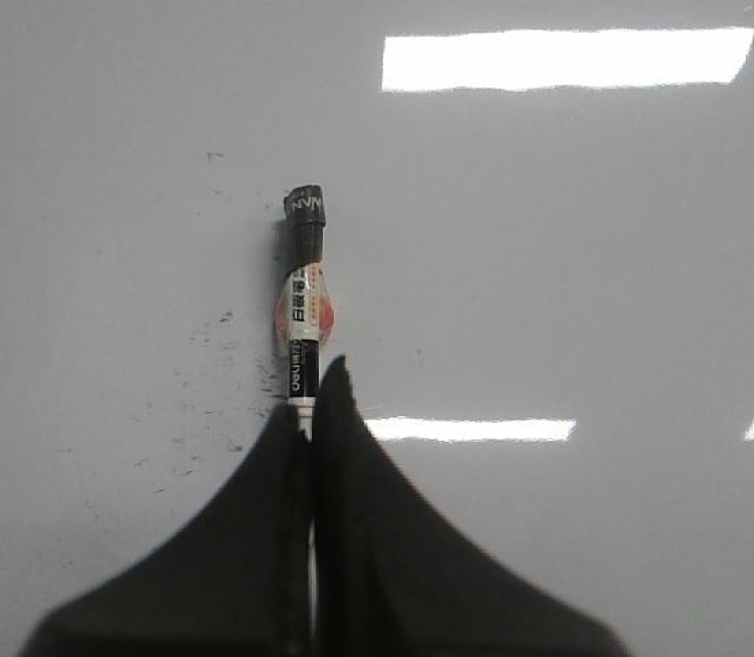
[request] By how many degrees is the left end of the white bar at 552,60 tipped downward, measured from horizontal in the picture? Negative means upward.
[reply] 1
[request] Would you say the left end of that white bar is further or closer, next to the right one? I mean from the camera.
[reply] closer
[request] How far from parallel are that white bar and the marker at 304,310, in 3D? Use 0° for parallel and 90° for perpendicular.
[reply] 89 deg
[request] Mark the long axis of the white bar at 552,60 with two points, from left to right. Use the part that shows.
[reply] 382,64 and 750,57
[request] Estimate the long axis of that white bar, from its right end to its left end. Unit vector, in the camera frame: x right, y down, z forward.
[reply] [-0.99, 0.03, -0.10]
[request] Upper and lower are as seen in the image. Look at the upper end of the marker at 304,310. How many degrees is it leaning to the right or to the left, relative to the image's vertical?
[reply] 0 deg
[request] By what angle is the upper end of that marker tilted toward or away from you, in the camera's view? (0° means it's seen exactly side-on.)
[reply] away by 5 deg
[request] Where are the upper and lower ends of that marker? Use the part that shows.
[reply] 304,185 and 304,435
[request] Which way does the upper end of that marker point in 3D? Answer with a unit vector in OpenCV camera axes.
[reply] [-0.01, -1.00, 0.06]
